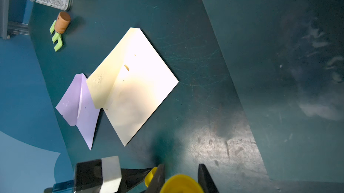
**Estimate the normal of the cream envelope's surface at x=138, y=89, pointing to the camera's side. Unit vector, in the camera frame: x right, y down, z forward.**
[-0.56, 0.16, -0.81]

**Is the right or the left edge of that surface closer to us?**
right

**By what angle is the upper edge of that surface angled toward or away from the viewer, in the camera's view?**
toward by 11 deg

